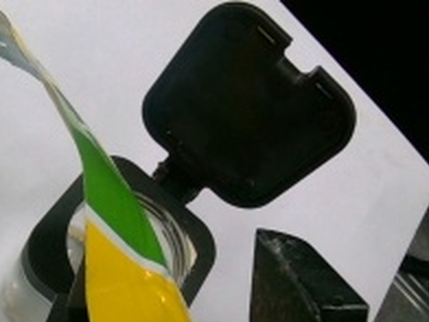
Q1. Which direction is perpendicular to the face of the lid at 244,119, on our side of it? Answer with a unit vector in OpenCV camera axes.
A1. x=-0.30, y=0.51, z=-0.81

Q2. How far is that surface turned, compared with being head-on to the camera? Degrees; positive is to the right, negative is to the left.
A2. -16

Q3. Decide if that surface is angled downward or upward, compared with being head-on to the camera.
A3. downward

